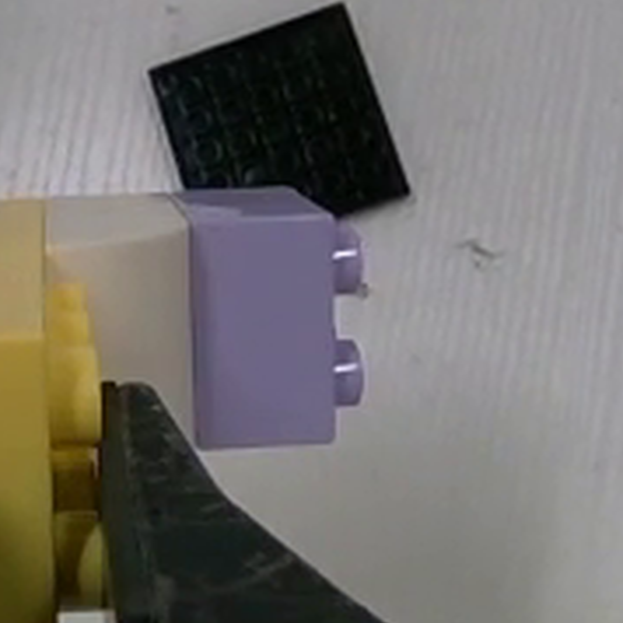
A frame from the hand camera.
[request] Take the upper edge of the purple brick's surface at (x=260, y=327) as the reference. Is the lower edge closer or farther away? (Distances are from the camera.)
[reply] farther away
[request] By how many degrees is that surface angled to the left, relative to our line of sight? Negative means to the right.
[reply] -14
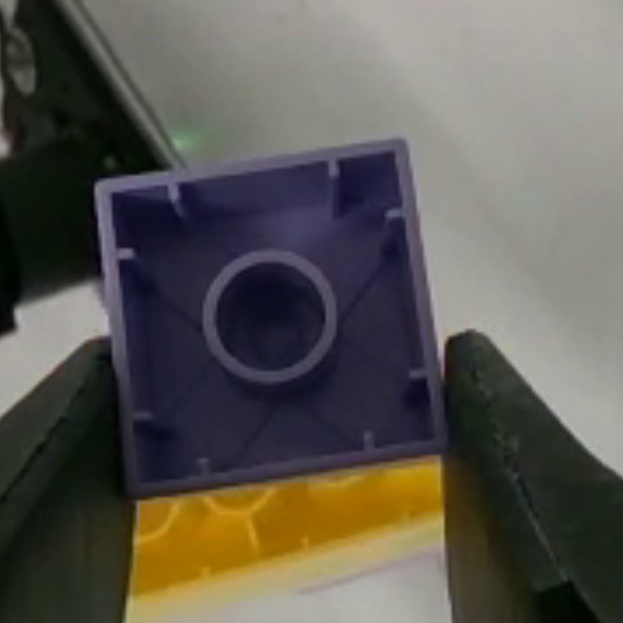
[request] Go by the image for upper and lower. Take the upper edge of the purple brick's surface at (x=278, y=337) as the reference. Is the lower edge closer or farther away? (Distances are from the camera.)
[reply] closer
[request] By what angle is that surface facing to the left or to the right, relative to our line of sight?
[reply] 0 degrees
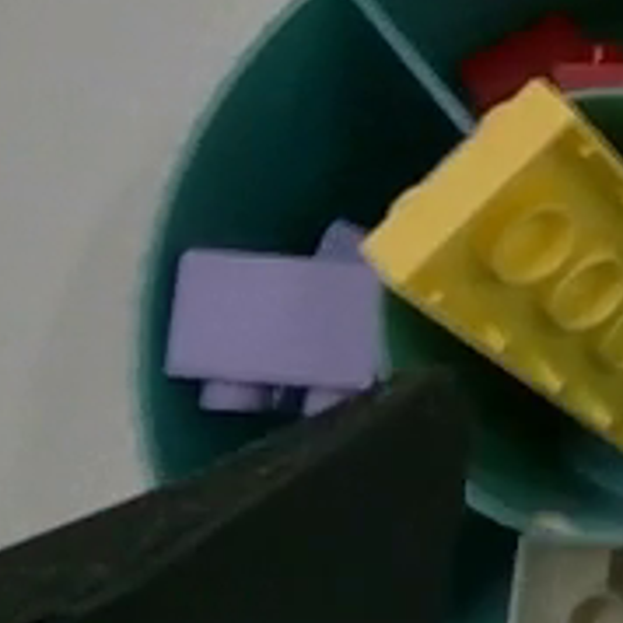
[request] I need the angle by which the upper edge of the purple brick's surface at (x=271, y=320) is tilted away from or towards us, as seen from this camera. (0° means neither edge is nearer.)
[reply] away by 6 degrees
